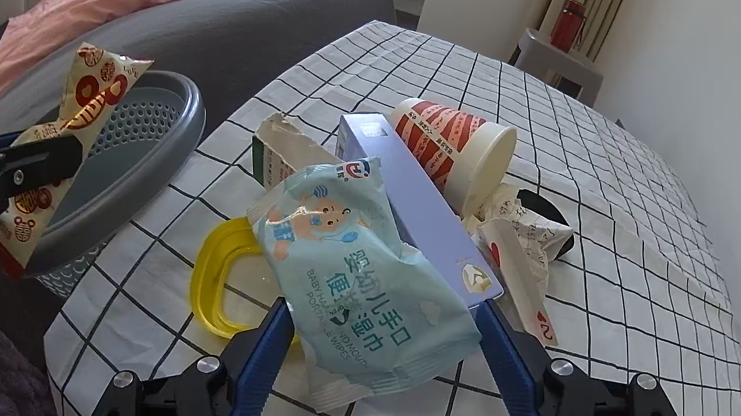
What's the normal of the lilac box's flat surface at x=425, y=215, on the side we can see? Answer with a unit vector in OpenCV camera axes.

[0.17, -0.67, -0.73]

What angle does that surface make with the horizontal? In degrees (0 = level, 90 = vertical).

1°

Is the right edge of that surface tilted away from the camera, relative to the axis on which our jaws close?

yes

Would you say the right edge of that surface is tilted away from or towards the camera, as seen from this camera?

away from the camera

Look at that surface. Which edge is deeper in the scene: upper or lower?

the upper edge

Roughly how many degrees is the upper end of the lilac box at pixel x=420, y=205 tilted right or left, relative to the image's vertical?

left by 33°

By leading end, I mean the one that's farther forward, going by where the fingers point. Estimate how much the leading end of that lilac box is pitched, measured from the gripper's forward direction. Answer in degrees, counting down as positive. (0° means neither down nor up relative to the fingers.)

-40

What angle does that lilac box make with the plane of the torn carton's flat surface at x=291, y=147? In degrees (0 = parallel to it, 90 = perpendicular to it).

13°

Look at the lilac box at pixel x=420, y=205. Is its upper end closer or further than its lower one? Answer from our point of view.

further

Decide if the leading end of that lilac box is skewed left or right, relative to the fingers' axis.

left

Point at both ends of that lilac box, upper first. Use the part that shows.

x=354, y=107 and x=482, y=305

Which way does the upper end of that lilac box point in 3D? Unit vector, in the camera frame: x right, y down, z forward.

[-0.38, -0.72, 0.58]

